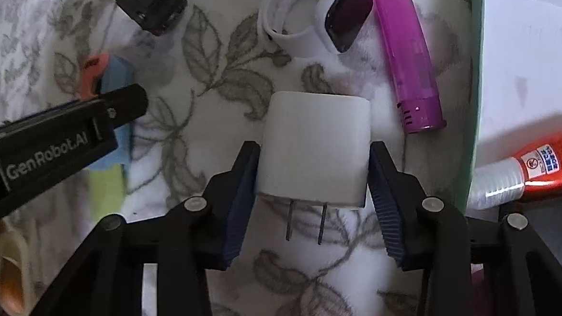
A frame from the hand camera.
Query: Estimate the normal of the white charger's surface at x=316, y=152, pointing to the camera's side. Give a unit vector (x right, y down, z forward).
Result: x=-0.12, y=-0.15, z=-0.98
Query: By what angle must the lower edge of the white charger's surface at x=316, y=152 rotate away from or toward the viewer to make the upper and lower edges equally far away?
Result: Turn it away from the viewer by 10°.
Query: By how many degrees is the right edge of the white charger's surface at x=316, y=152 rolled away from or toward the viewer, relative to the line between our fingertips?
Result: Toward by 2°.
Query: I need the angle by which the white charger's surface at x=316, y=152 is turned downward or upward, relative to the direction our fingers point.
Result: Up by 40°.
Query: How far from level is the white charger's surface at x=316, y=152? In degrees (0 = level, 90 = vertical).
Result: 9°.
